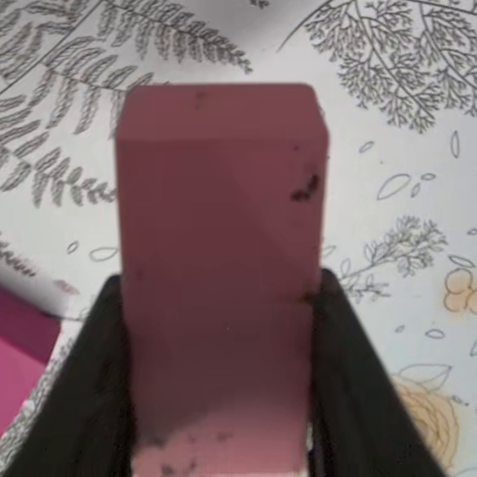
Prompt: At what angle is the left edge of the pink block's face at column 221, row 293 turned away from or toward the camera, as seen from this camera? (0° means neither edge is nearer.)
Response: Toward by 1°.

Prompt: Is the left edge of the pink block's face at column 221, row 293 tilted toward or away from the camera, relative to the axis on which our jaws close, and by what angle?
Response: Toward by 1°.

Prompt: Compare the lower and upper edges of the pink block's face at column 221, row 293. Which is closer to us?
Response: Upper.

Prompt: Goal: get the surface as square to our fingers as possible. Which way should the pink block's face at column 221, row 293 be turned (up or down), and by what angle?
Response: Turn it down by 13°.

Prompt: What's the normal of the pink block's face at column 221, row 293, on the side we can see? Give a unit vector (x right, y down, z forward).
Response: x=0.04, y=0.59, z=-0.81

